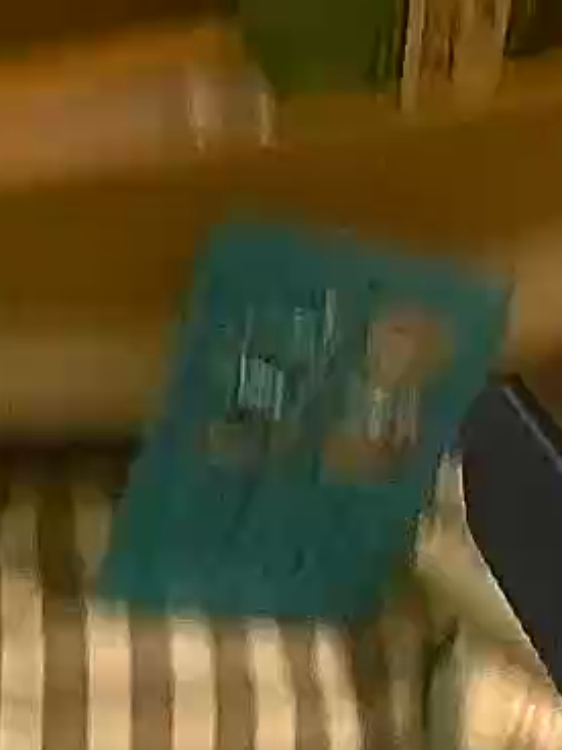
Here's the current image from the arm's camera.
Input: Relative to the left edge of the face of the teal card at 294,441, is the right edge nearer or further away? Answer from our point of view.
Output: Further away
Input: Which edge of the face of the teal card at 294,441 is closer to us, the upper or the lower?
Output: Upper
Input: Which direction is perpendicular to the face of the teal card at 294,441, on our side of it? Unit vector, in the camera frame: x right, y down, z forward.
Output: (0.20, 0.43, -0.88)
